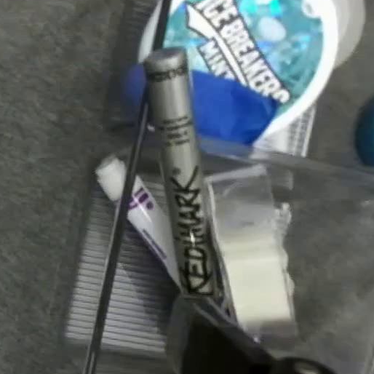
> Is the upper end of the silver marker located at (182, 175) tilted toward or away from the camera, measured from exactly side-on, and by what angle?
Toward by 29 degrees.
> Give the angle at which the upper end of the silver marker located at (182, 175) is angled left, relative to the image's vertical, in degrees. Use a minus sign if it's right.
9
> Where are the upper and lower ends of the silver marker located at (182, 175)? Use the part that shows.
(162, 49) and (203, 298)
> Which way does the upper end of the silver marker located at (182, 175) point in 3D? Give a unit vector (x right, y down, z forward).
(-0.15, -0.86, -0.49)
